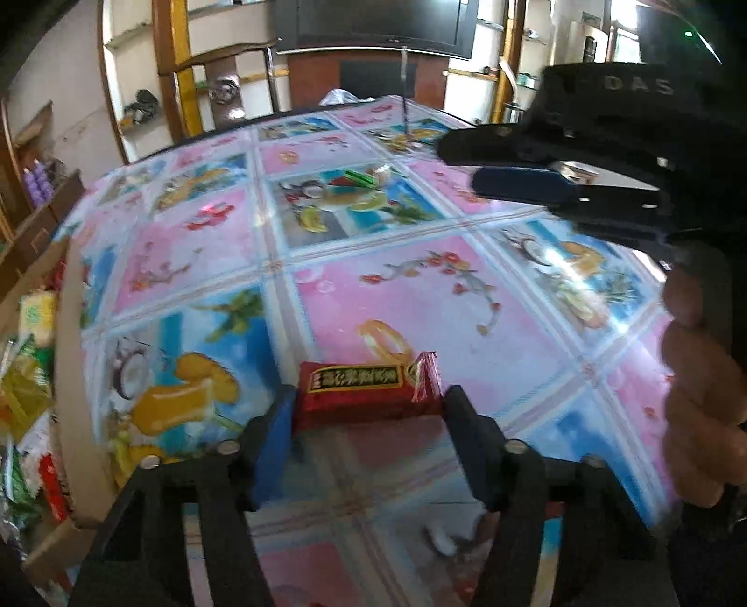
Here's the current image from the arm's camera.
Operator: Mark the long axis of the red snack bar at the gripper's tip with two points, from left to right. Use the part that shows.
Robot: [291, 397] and [441, 387]
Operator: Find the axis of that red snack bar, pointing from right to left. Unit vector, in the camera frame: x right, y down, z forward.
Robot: x=-0.99, y=0.04, z=-0.11
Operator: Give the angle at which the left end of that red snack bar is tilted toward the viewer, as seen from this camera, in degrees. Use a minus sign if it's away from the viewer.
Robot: 4
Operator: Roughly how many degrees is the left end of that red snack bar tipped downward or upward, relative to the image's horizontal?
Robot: 4 degrees down.
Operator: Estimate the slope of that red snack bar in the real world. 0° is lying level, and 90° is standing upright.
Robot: 2 degrees.
